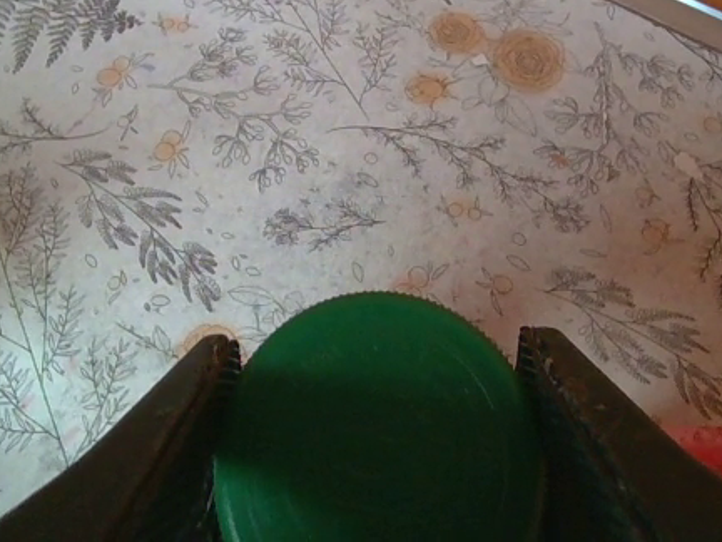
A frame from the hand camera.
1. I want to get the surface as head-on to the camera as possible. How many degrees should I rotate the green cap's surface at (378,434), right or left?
Turn it 5 degrees right
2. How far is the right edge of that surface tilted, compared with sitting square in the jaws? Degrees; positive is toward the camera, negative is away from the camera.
5
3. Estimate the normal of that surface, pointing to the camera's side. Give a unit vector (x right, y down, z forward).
[-0.11, -0.16, -0.98]
